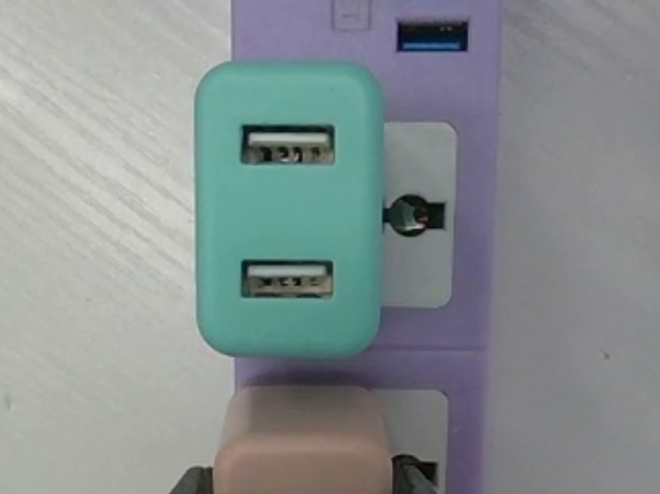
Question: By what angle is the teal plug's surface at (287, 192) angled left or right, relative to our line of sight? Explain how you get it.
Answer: Normal (right, down, forward): x=-0.03, y=-0.05, z=-1.00
Result: 5° left.

